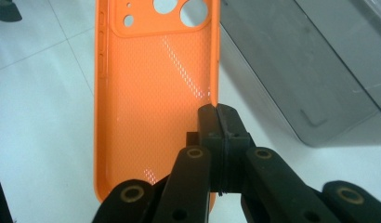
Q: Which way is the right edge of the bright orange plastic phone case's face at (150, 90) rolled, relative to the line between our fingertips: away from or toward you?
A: Toward
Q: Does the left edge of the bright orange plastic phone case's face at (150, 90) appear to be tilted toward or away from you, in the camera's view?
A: Away
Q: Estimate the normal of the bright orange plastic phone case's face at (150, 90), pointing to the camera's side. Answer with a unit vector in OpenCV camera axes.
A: (-0.23, 0.03, -0.97)
